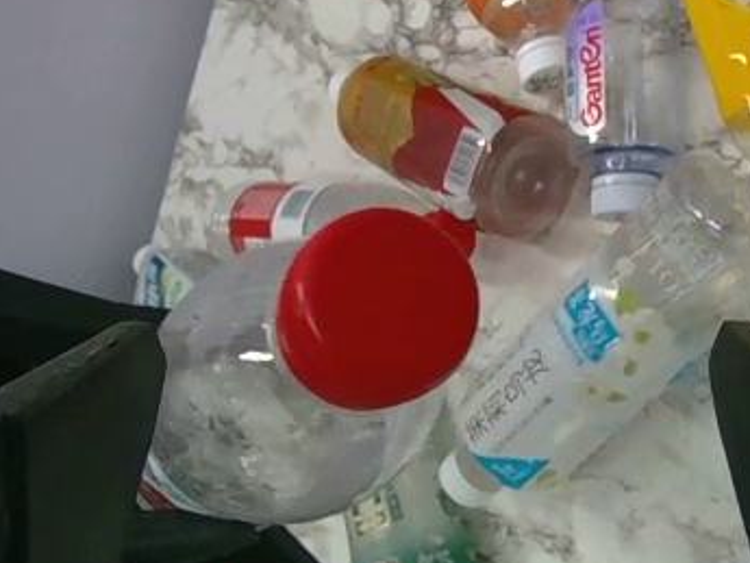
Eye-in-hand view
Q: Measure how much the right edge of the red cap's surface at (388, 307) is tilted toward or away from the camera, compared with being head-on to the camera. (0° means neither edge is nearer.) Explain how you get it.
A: Normal (right, down, forward): (0.20, -0.19, -0.96)
Result: 12 degrees away from the camera
